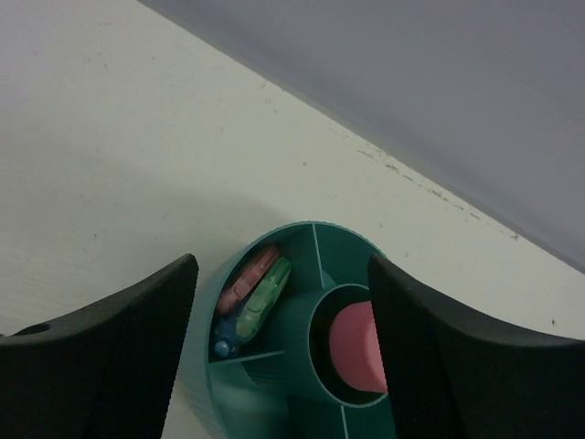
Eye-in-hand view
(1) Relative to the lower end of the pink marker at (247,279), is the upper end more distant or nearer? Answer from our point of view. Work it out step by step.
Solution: Ends: upper (276,247); lower (216,314)
Axis, lower to upper (right, down, forward): x=0.49, y=-0.54, z=0.69
Result: More distant.
